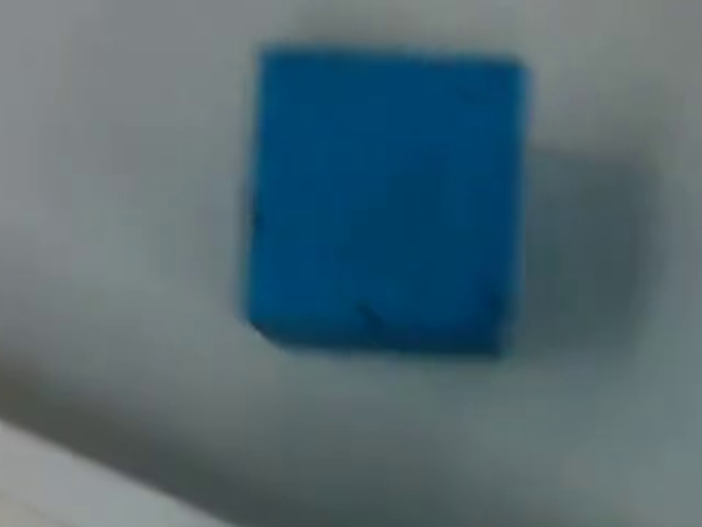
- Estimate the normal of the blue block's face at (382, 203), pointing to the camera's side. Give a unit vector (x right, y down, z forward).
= x=-0.09, y=-0.23, z=-0.97
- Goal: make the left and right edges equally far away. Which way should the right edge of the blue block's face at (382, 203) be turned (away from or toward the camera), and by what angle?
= turn it 4 degrees away from the camera
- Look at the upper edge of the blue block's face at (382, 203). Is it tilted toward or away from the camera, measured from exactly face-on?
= away
